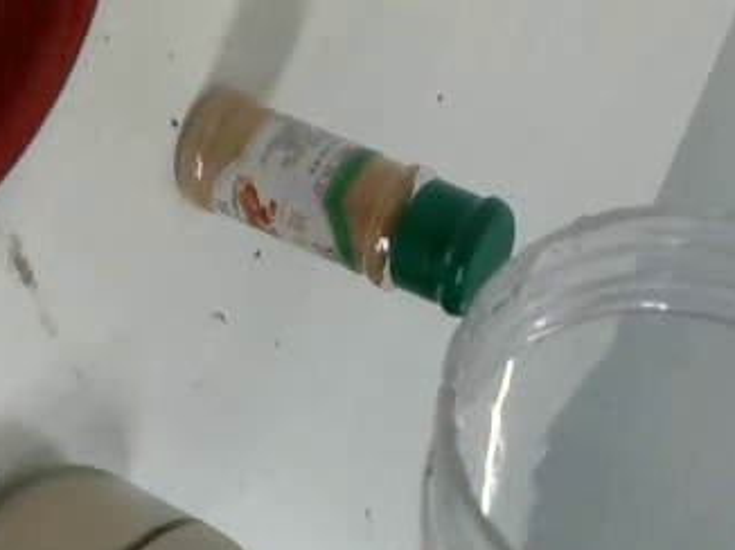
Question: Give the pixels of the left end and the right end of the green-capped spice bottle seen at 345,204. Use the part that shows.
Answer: 181,132 and 502,272

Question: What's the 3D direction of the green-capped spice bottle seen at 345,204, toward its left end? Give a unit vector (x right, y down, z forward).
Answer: x=-0.83, y=-0.36, z=0.43

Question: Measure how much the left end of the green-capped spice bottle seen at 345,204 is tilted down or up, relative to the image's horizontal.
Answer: up by 24°

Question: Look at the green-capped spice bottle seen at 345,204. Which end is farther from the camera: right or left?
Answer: left

